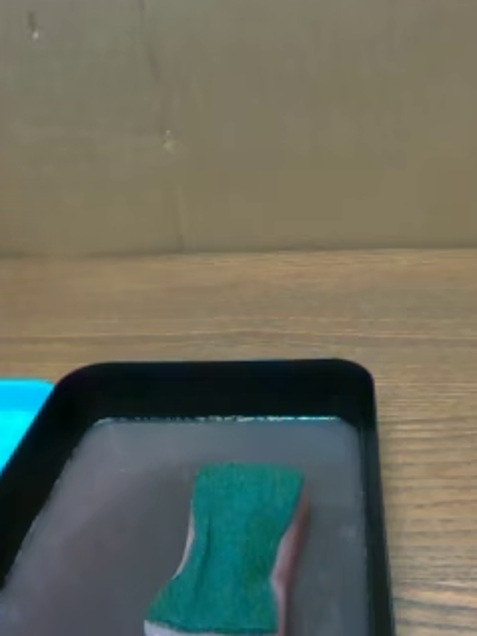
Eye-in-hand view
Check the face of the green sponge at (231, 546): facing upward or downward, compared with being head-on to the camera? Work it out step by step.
Normal (right, down, forward): (-0.10, -0.86, -0.50)
Result: up

